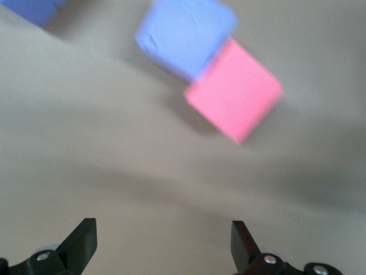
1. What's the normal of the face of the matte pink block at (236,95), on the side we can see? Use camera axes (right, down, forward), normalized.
x=-0.02, y=0.14, z=-0.99
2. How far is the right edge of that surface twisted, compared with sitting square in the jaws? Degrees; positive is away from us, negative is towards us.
-2
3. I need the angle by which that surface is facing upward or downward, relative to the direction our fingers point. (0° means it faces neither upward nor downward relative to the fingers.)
Downward by 5°
